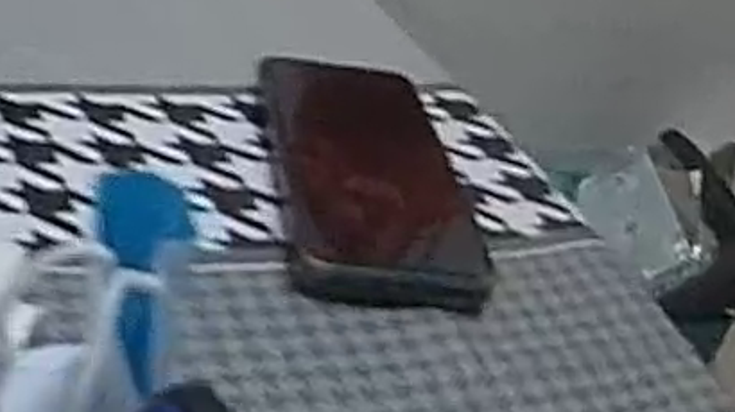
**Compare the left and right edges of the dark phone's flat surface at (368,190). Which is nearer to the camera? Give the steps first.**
Normal (right, down, forward): (0.24, -0.84, -0.49)
Result: left

